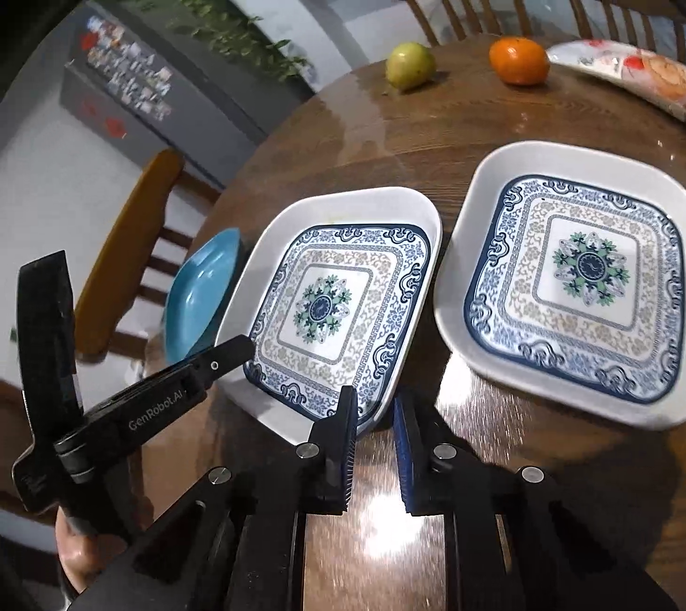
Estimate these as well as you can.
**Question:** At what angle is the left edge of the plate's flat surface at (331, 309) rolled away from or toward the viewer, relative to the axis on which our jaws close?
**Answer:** 28 degrees away.

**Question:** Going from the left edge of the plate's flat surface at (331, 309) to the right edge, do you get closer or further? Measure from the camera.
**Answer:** Closer.

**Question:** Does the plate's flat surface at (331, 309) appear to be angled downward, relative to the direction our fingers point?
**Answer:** Nope.

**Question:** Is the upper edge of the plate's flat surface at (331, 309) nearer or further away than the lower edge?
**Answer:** Further away.

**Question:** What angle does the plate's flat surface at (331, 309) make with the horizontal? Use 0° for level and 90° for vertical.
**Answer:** 3 degrees.

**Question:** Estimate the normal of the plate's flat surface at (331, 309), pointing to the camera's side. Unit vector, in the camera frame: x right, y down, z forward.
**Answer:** (-0.55, -0.36, -0.75)

